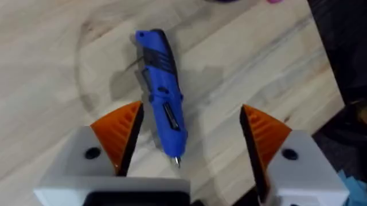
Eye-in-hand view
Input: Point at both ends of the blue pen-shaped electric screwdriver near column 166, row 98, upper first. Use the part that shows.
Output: column 152, row 28 and column 179, row 166
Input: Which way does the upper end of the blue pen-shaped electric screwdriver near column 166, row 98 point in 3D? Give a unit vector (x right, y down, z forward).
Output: (-0.18, -0.97, -0.17)
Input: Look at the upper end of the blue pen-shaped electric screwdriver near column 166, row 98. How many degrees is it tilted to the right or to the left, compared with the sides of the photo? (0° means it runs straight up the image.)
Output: left by 11°
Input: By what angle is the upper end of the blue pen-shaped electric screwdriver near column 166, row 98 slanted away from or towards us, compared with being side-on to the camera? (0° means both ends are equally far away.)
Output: towards by 9°
